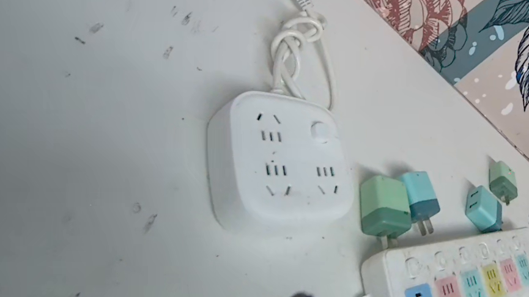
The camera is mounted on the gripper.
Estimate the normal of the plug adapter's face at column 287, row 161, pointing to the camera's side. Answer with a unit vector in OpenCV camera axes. (0.54, -0.41, -0.74)
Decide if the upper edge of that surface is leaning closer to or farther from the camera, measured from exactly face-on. farther
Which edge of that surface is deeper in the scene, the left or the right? right
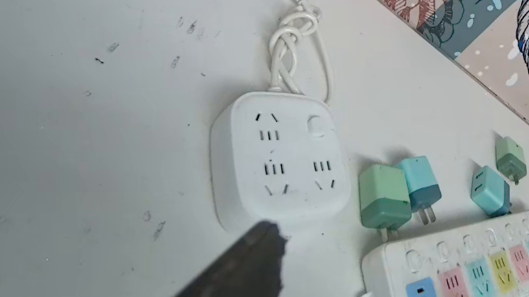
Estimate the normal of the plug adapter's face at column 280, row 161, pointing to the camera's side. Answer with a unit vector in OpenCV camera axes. (0.51, -0.42, -0.75)
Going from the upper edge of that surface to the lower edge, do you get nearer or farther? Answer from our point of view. nearer
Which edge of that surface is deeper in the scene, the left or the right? right
